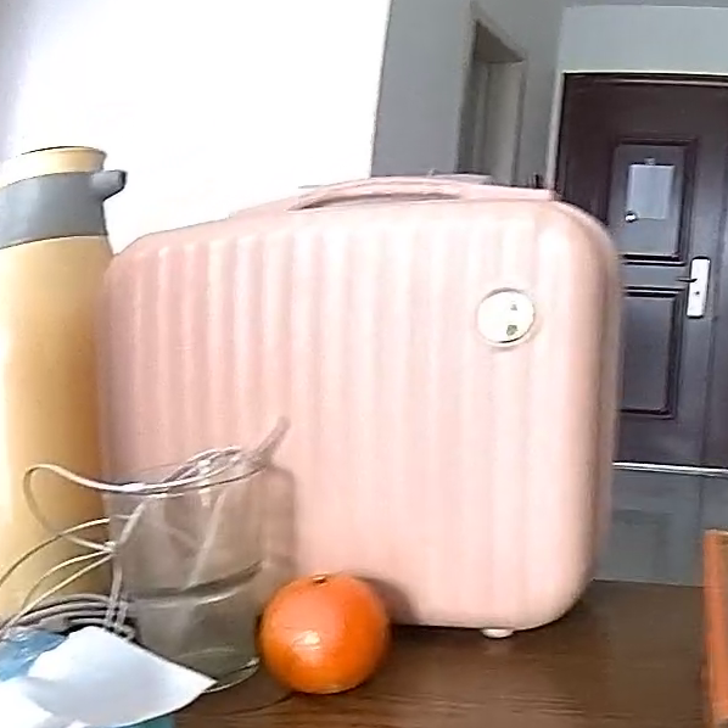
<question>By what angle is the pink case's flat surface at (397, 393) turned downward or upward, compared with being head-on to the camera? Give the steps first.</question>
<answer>Normal (right, down, forward): [-0.35, 0.09, -0.93]
Result: 7° downward</answer>
